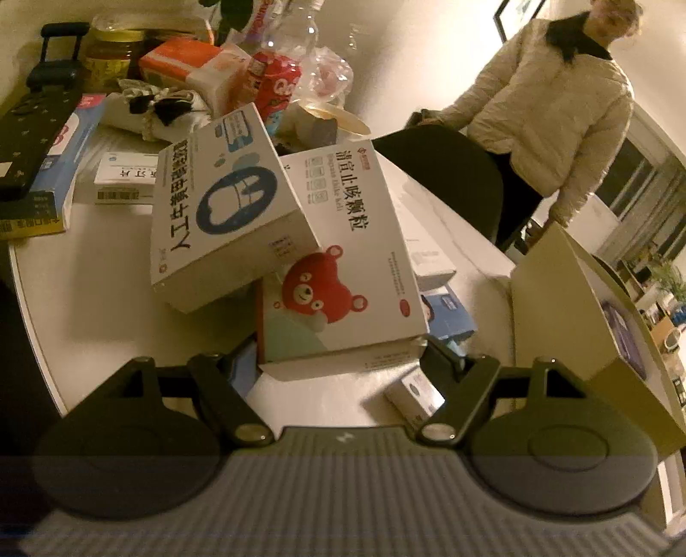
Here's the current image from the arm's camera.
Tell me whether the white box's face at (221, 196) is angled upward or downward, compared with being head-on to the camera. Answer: upward
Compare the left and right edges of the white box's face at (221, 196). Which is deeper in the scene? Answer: the left edge
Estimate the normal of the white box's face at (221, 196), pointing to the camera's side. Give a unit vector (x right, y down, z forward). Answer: x=-0.25, y=-0.38, z=-0.89
